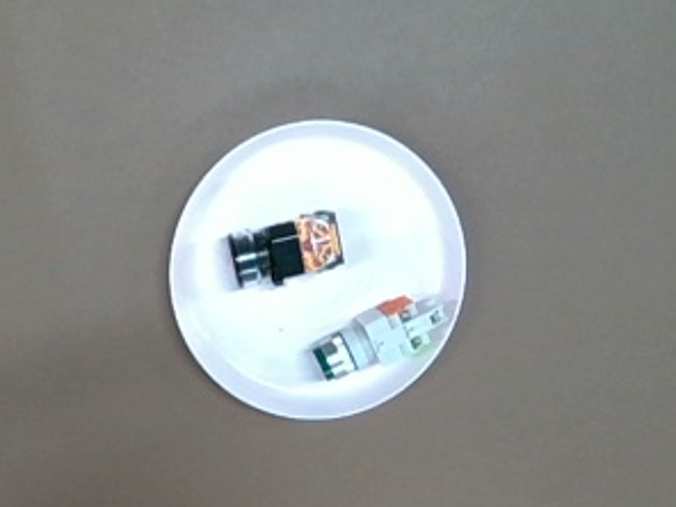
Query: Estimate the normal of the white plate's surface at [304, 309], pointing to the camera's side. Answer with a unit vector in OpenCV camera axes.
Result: x=0.15, y=0.08, z=-0.99
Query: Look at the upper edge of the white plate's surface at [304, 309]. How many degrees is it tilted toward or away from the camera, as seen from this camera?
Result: toward by 8°
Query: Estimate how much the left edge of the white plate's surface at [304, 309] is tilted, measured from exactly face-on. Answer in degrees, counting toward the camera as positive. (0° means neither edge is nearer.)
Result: 7
